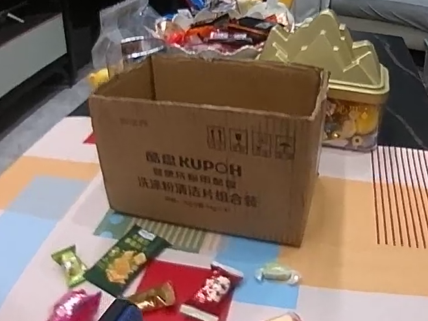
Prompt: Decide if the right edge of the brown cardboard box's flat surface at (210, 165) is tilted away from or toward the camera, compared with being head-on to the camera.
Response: Toward the camera

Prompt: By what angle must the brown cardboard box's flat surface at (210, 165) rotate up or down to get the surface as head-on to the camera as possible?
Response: Turn it up by 35 deg

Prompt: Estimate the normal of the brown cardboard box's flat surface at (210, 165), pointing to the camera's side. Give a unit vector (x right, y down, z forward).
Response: x=-0.33, y=0.53, z=-0.78

